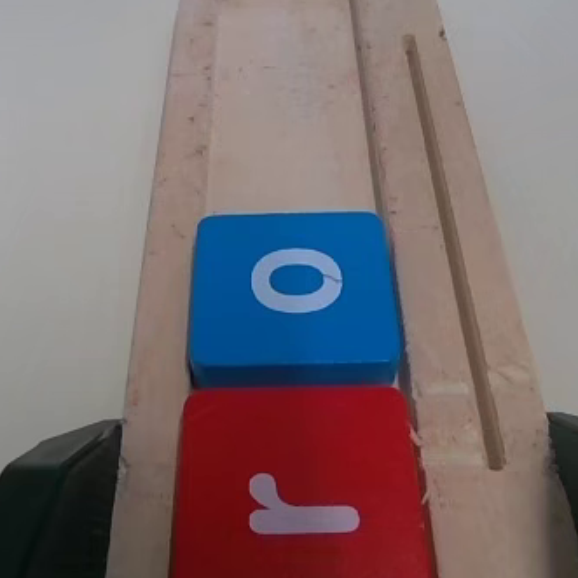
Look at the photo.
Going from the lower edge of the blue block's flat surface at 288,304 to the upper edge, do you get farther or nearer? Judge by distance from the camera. Farther
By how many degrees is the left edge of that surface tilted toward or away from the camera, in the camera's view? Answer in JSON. {"direction": "none", "degrees": 0}
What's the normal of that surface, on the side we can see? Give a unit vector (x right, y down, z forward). (0.00, -0.67, -0.75)
